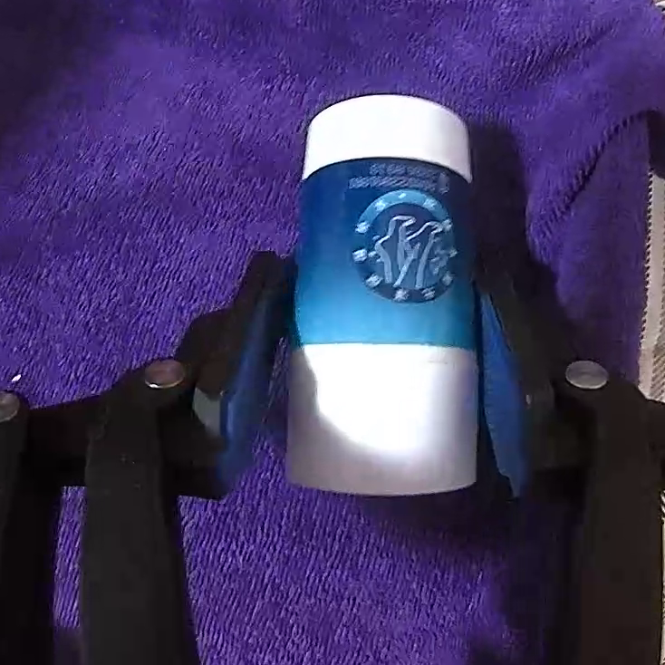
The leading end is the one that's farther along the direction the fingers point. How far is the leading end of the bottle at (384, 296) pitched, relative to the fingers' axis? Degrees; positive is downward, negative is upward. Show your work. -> Ends: upper (387, 95); lower (380, 495)
Axis, lower to upper (right, down, forward): (0.04, -1.00, 0.09)
Fingers: (0.07, -0.59, 0.81)
Result: -49
